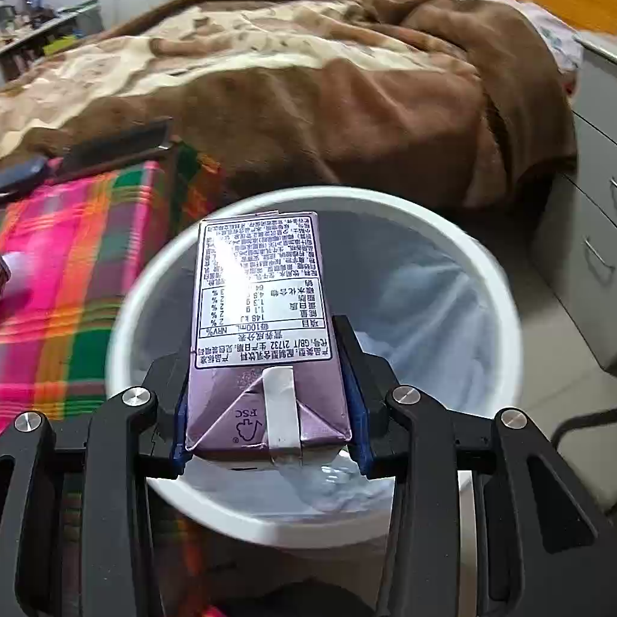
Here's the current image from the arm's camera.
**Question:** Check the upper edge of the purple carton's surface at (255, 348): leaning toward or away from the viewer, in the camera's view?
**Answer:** away from the viewer

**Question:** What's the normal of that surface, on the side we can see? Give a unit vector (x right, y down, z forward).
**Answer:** x=-0.06, y=-0.47, z=-0.88

